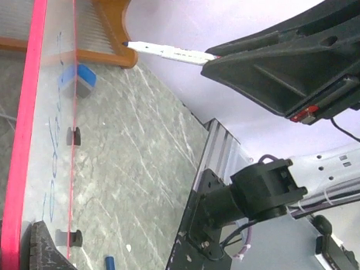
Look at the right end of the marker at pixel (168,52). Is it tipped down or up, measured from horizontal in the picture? Down
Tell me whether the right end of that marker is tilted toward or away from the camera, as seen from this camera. Away
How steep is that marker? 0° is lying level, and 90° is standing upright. 27 deg
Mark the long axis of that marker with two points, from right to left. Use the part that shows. (217,62) and (122,43)
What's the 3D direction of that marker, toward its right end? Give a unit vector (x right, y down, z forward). [0.93, 0.24, 0.29]
